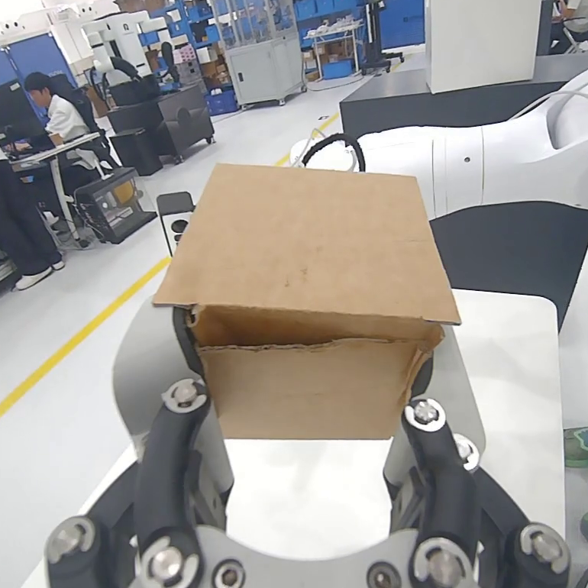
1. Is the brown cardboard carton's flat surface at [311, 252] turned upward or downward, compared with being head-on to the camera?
Upward.
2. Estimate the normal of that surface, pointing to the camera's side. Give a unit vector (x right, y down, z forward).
x=0.02, y=-0.70, z=-0.72
